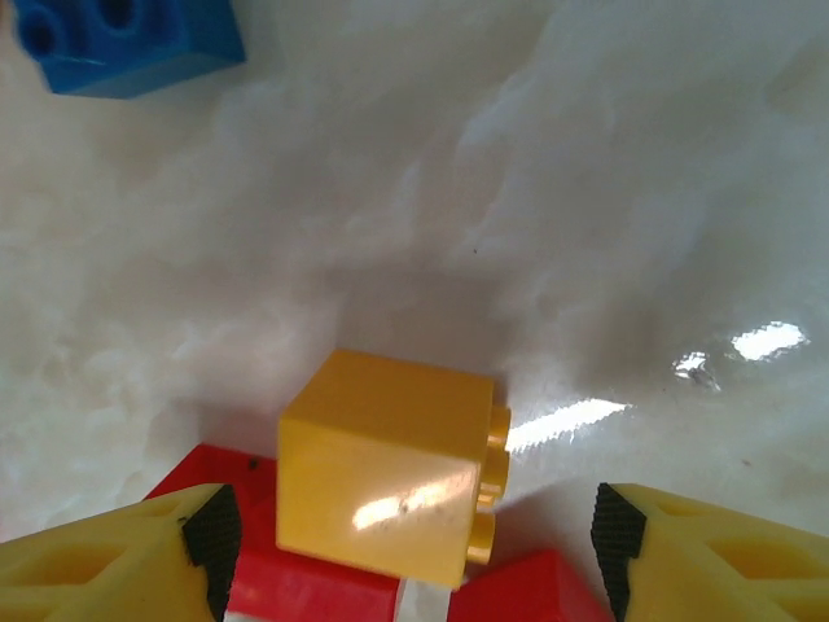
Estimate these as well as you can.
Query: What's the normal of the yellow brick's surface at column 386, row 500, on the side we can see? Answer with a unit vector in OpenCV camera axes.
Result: (-0.19, 0.30, -0.93)
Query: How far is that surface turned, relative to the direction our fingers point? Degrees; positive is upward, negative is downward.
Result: 7
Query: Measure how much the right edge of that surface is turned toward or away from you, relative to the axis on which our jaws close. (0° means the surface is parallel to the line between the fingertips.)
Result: 11 degrees toward.
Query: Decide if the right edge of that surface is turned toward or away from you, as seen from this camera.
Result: Toward.
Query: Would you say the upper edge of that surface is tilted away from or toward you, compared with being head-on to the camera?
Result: Toward.
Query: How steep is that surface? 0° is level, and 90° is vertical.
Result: 2 degrees.
